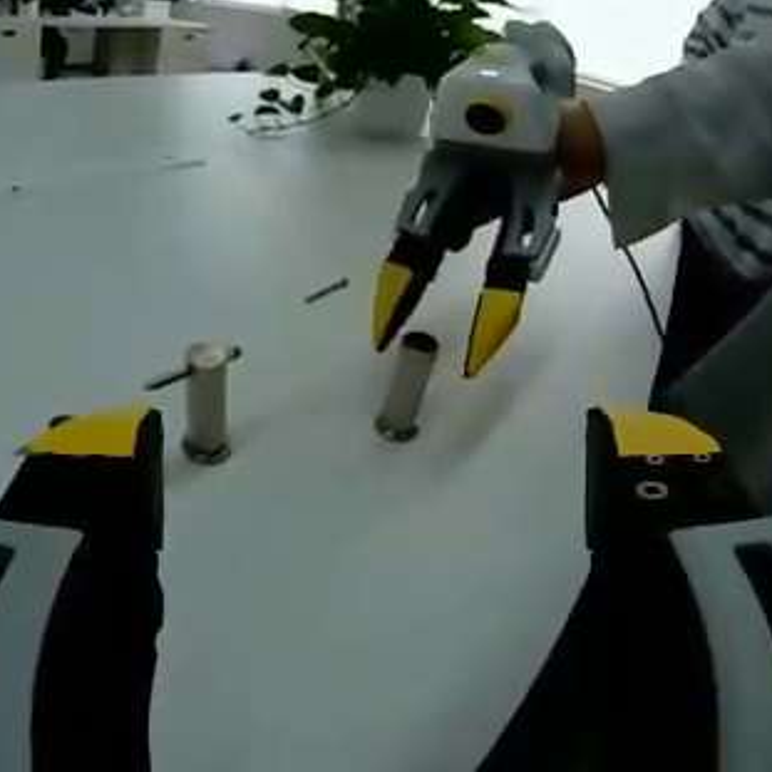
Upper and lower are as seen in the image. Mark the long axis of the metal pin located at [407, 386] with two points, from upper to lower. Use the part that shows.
[423, 332] and [390, 440]

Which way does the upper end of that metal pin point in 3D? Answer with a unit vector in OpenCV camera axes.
[0.22, -0.81, -0.55]

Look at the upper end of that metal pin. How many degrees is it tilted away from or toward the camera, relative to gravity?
6 deg away from the camera.

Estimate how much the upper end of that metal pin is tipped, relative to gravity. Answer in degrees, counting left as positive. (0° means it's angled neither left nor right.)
0

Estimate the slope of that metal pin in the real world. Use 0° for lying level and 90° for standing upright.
84 deg.

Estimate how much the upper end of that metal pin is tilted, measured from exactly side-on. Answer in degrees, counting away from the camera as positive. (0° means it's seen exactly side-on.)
-33

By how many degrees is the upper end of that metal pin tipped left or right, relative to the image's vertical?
17 deg right.

